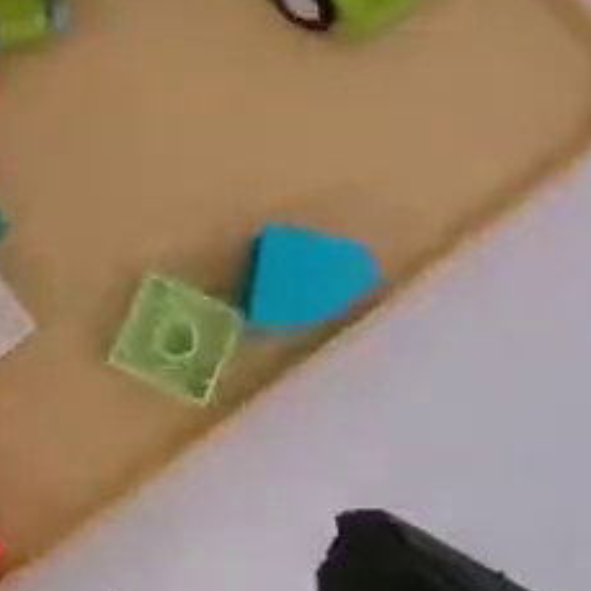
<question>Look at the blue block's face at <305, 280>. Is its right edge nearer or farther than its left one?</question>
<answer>Farther.</answer>
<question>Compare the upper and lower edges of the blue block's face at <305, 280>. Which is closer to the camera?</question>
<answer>Lower.</answer>
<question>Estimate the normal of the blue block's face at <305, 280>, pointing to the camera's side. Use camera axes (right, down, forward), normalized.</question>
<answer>(0.21, -0.17, -0.96)</answer>
